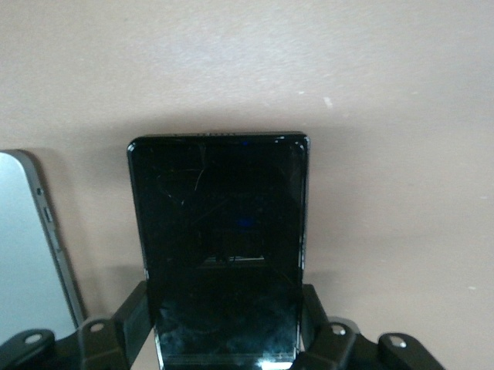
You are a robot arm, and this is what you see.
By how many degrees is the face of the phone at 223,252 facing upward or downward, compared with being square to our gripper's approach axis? 10 degrees down
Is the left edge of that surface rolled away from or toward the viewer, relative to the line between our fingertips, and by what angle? 1 degree away
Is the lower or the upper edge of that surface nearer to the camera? upper
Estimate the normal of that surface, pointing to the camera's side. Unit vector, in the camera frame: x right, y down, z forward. [0.00, 0.28, -0.96]
